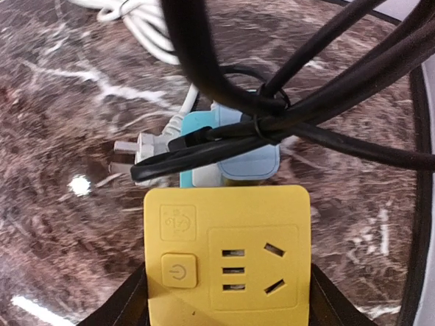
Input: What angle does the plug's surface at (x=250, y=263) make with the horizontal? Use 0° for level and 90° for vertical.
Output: 2°.
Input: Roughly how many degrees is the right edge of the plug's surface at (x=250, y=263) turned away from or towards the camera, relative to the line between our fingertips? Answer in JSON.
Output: {"direction": "away", "degrees": 1}
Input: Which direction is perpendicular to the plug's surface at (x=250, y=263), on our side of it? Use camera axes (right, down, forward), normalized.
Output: (-0.04, -0.15, -0.99)
